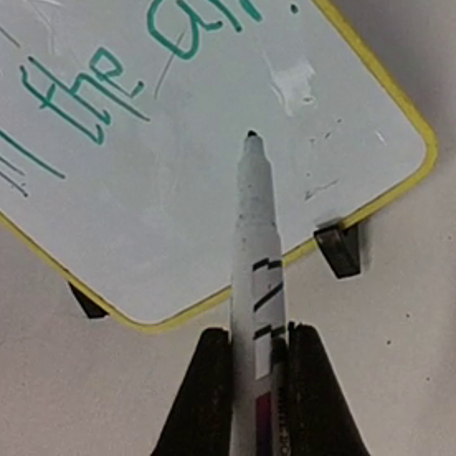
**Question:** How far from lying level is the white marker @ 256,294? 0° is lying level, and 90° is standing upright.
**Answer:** 24 deg

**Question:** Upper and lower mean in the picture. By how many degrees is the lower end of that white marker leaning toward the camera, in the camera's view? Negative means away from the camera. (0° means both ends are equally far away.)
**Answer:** 45

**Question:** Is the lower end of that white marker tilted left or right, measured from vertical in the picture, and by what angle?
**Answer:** 0 deg

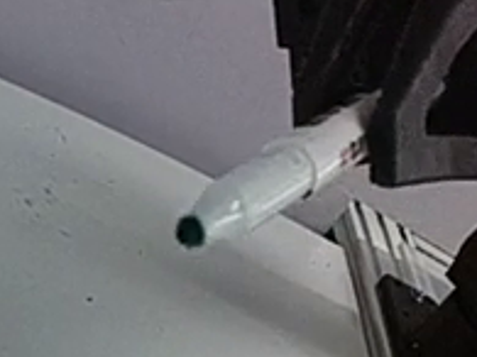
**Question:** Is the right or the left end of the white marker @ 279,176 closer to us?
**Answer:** The left end

